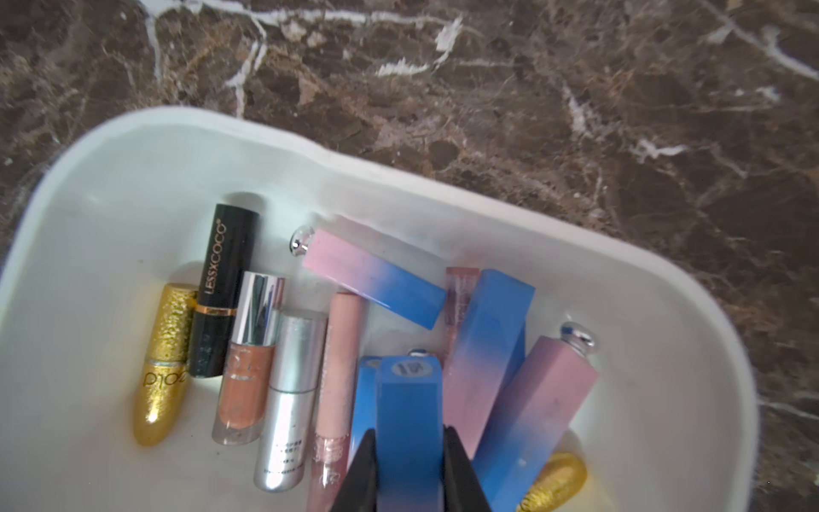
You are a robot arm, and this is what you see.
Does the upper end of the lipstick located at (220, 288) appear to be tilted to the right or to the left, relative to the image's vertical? Right
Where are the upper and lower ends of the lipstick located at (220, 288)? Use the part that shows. (238, 207) and (200, 377)
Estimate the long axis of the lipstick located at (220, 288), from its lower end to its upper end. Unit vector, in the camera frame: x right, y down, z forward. x=0.20, y=-0.98, z=0.05
